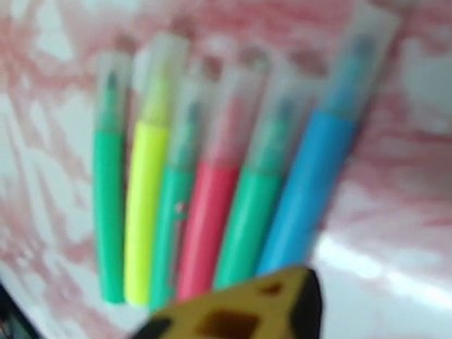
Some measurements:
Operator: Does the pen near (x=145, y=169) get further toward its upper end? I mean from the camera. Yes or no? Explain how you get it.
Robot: Ends: upper (x=172, y=33); lower (x=135, y=304)
Axis, lower to upper (right, down, forward): x=0.22, y=-0.91, z=-0.35
Result: No.
